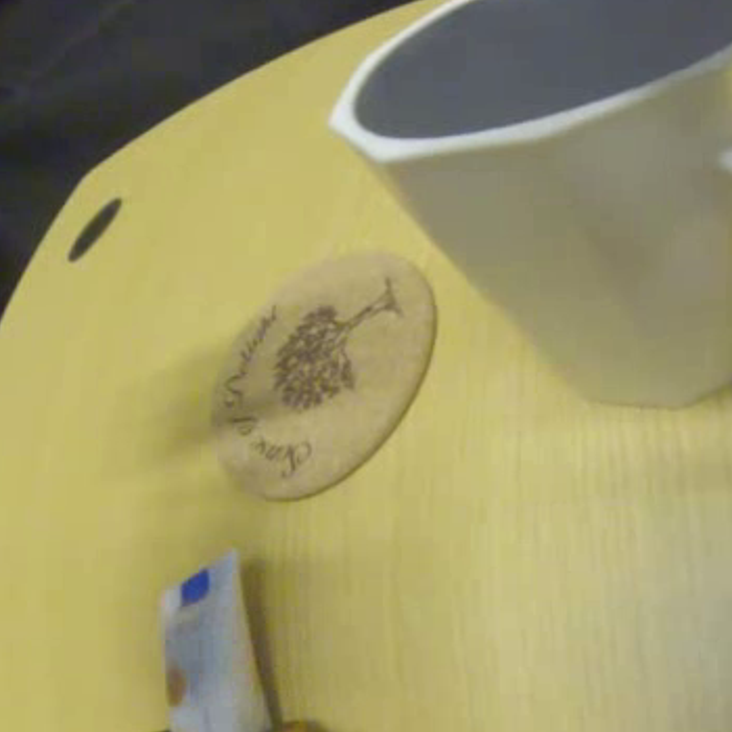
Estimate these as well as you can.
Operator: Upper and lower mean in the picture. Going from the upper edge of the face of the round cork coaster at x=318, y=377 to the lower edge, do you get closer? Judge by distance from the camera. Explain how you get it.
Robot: Normal (right, down, forward): [-0.59, -0.42, -0.69]
Result: yes
